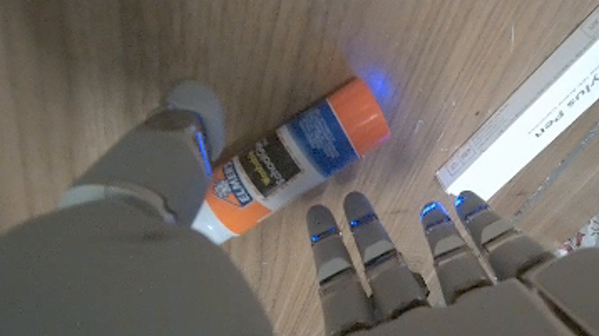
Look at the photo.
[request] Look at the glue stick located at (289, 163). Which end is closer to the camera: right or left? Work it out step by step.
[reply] Ends: right (377, 103); left (194, 228)
Axis, left to right (right, down, forward): (0.83, -0.54, -0.15)
Result: the right end
